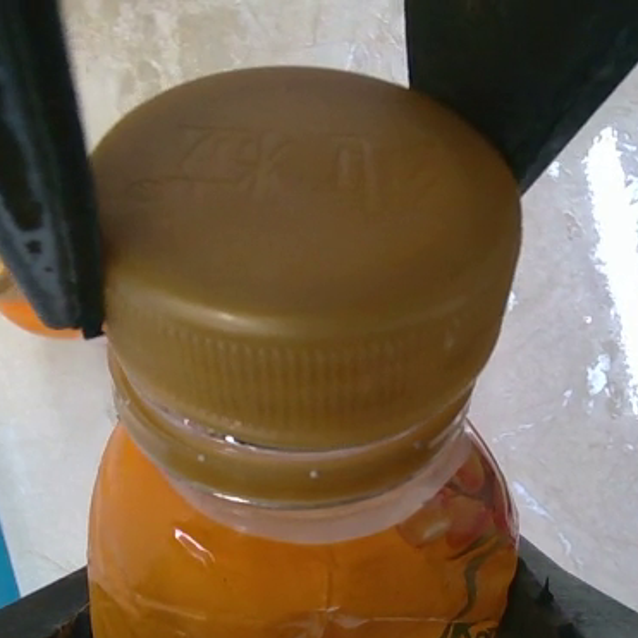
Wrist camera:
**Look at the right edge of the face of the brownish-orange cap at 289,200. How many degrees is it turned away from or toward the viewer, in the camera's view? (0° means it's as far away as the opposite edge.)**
2° toward the viewer.

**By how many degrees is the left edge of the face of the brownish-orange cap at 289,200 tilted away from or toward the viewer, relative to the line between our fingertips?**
3° toward the viewer.

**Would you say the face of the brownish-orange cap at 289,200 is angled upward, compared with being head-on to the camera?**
Yes.

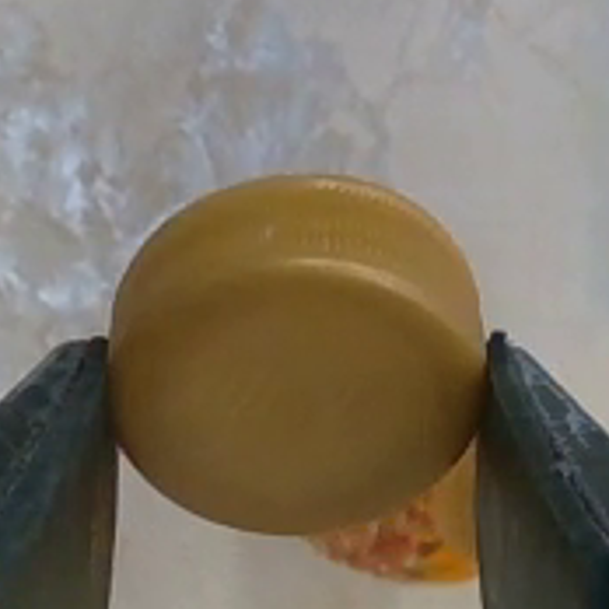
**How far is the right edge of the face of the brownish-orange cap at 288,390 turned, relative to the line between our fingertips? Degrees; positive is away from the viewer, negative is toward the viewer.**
1

